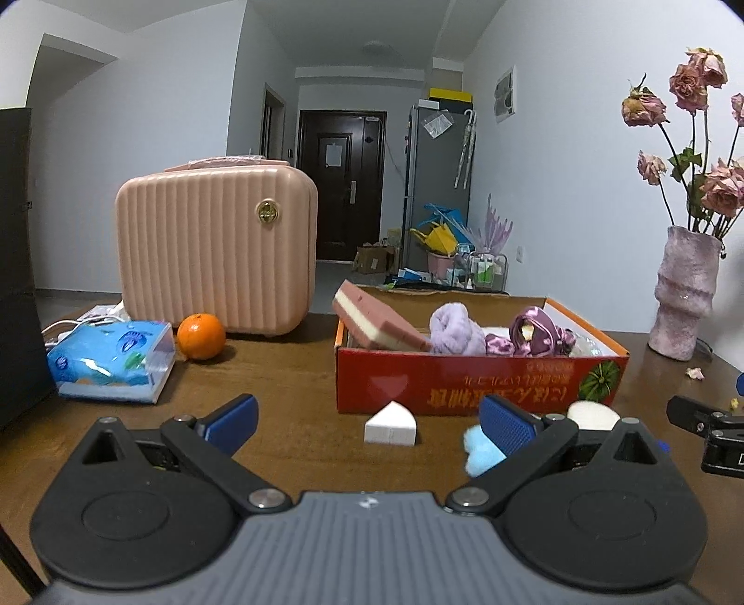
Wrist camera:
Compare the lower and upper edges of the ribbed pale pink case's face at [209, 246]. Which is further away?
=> the lower edge
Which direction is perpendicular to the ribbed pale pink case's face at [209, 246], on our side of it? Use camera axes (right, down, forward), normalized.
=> [0.03, 0.30, -0.95]
